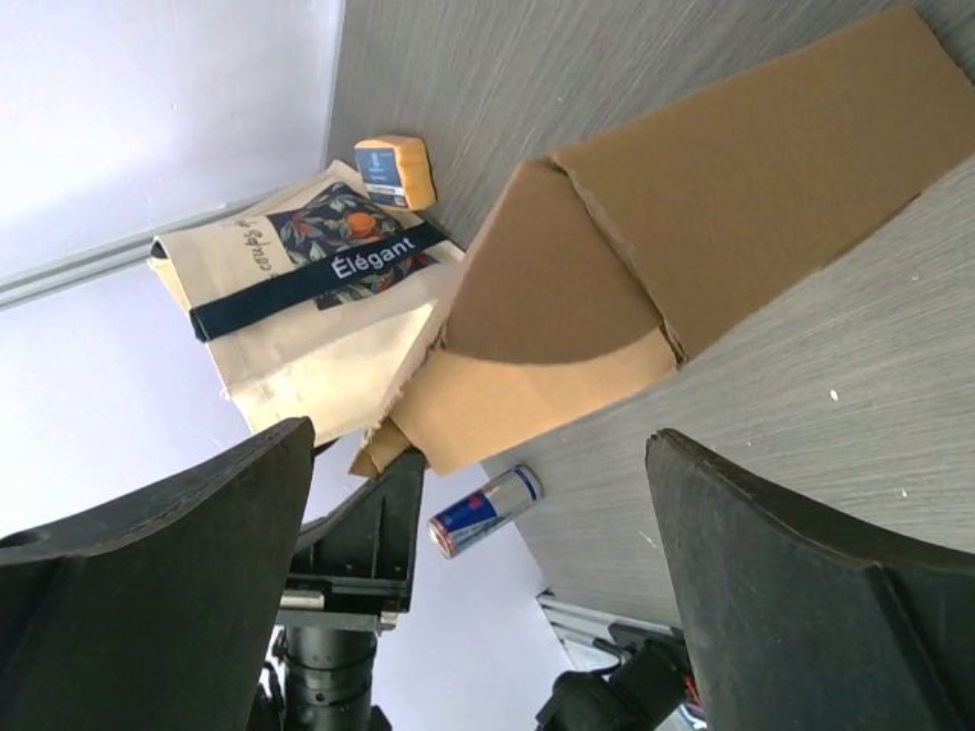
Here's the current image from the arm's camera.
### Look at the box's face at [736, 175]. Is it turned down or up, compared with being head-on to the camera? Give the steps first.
Normal (right, down, forward): x=0.30, y=-0.27, z=-0.91
Result: up

